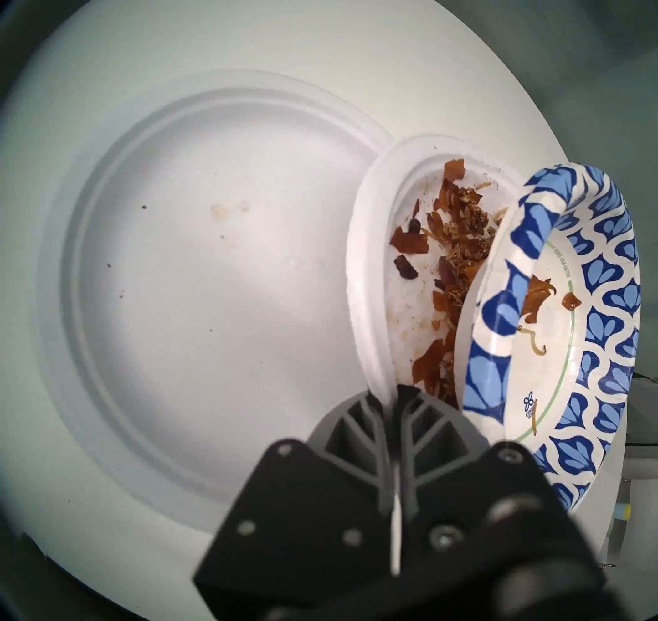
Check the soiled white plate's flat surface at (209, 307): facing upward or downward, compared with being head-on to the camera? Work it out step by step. Normal (right, down, forward): (0.44, -0.17, -0.88)
Result: up
